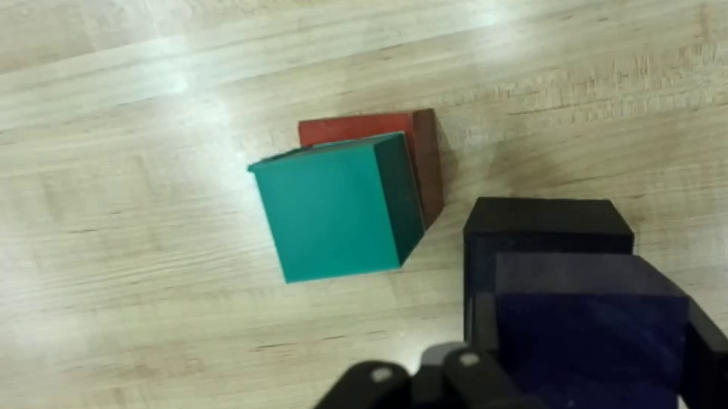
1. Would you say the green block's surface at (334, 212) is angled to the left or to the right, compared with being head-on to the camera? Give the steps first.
Normal (right, down, forward): [-0.28, 0.21, -0.94]
Result: left
